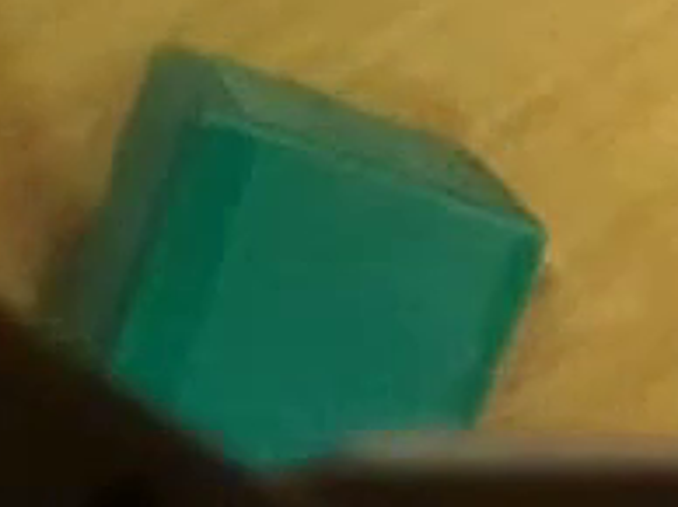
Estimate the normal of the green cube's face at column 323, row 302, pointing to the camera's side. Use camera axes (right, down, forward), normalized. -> x=0.24, y=0.19, z=-0.95
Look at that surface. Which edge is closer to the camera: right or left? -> left
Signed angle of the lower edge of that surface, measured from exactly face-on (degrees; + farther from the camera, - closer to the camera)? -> 12
